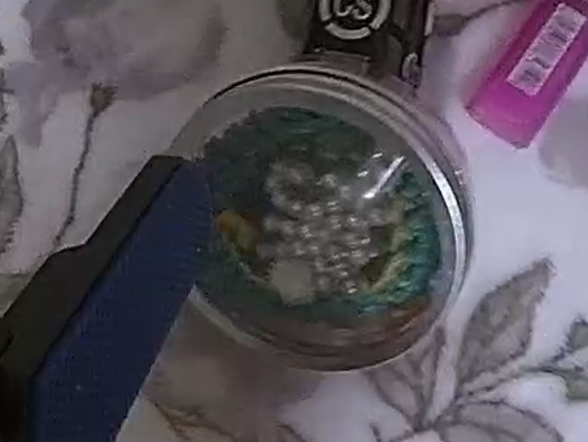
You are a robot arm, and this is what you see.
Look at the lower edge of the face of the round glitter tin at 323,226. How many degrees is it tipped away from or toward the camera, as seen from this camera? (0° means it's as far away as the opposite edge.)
Away by 16°

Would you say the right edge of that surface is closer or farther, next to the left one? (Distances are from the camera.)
Closer

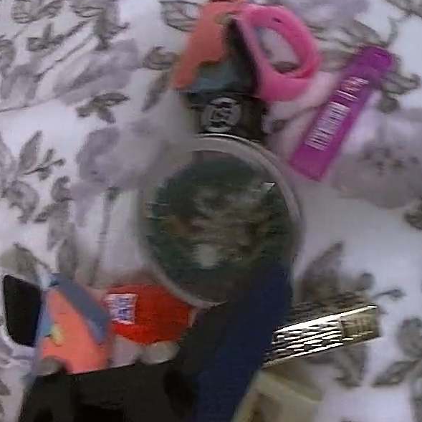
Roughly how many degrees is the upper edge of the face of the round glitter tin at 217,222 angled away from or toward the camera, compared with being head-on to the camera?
Toward by 6°

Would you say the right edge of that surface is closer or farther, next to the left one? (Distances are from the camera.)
Closer

